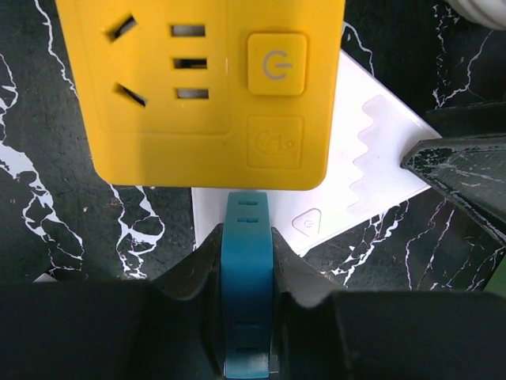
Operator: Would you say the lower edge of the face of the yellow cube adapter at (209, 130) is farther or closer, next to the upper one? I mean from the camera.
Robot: Farther
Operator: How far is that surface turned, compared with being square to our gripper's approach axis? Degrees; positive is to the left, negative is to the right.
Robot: 2
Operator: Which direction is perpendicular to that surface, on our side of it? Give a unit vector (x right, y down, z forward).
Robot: x=-0.03, y=0.43, z=-0.90
